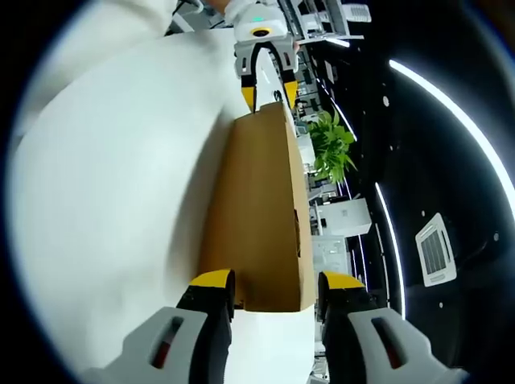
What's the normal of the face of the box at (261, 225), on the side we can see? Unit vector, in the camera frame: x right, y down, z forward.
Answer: [-0.44, -0.55, -0.71]
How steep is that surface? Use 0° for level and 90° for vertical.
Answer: 88°
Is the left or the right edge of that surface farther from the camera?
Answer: Left
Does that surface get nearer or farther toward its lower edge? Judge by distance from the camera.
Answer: Nearer
